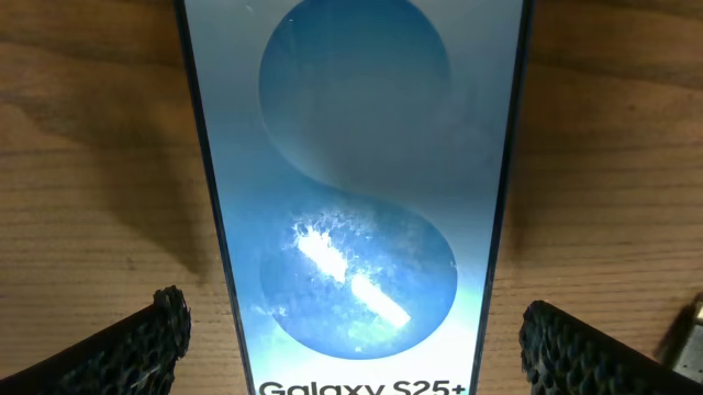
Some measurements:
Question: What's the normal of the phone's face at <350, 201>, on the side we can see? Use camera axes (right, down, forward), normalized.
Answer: (0.01, 0.37, -0.93)

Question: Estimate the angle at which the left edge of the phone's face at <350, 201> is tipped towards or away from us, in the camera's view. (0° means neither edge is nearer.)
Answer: 0 degrees

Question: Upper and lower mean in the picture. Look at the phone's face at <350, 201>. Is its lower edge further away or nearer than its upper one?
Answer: further away

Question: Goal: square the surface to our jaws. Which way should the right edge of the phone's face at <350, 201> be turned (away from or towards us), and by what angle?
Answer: turn it towards us by 1 degree

